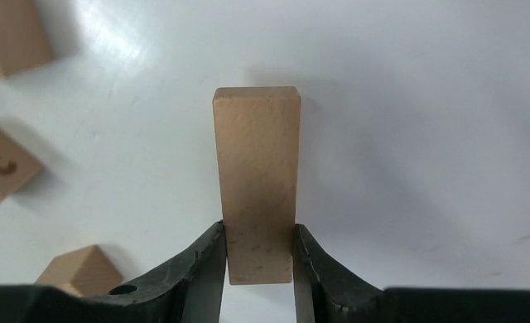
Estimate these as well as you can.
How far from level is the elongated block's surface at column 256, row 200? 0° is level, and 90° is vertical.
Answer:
2°
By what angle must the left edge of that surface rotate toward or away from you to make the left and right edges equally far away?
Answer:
Turn it away from me by 2°
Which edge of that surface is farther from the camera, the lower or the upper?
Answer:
Lower
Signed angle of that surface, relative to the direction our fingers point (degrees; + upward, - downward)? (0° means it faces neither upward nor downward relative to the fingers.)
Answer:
19
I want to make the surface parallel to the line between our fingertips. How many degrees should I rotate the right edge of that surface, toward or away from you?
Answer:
Turn it toward me by 5°
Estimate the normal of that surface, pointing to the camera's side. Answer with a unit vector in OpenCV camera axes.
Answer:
(0.05, 0.44, -0.90)
